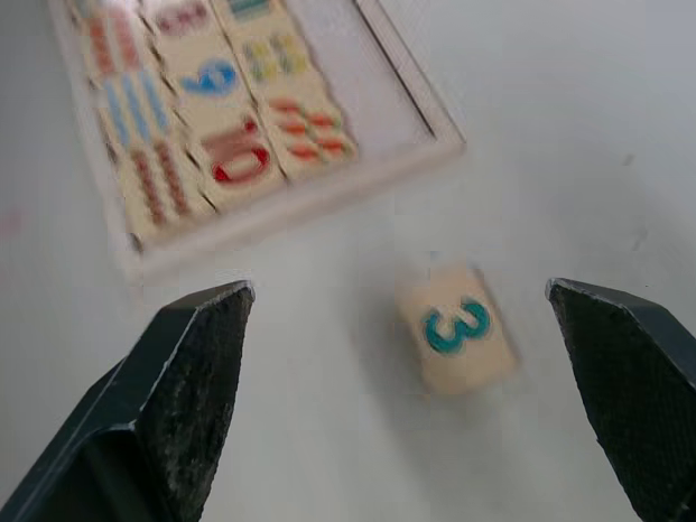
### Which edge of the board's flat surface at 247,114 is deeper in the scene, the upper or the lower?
The upper edge.

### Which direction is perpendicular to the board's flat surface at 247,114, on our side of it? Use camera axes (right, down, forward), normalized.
[-0.04, -0.33, -0.94]

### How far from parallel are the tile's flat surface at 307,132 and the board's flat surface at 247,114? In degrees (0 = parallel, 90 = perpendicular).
1°.

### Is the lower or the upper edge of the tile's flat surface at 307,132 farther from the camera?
The upper edge.

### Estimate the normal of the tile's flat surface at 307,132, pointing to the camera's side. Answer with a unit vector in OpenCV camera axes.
[-0.03, -0.33, -0.95]

